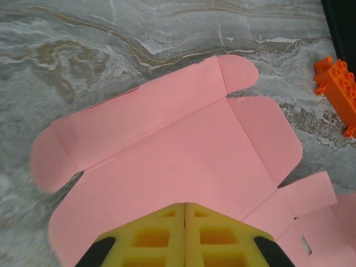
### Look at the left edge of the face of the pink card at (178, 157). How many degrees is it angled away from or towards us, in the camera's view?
Towards by 20 degrees

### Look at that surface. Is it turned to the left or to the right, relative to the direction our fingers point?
Right

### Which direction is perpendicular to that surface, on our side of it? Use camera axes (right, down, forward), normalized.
x=0.35, y=-0.17, z=-0.92

